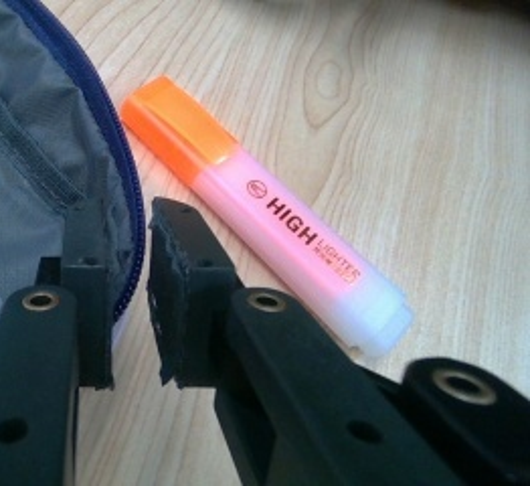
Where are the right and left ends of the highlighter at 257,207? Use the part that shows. 394,345 and 137,87
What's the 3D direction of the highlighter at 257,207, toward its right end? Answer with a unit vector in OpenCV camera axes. x=0.68, y=0.73, z=0.03
